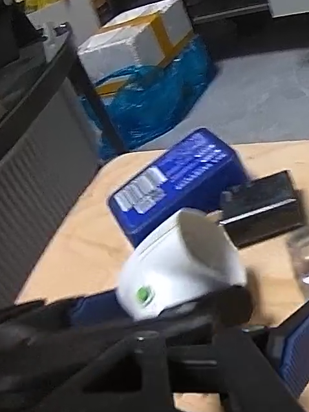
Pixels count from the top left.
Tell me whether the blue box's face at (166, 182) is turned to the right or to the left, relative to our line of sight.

To the left.

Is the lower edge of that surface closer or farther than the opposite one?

Closer.

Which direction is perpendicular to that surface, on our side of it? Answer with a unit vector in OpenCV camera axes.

[-0.47, -0.68, -0.55]

